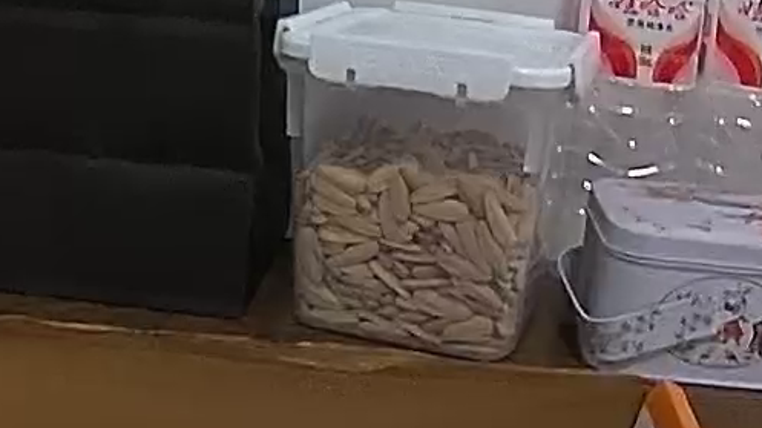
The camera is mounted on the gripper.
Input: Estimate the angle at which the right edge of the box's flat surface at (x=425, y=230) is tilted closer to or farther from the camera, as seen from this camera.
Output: closer to the camera by 13 deg
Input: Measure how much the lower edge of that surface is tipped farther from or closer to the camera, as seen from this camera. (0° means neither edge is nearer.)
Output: farther from the camera by 18 deg
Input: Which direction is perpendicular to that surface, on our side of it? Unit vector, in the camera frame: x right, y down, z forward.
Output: (-0.25, 0.29, -0.92)
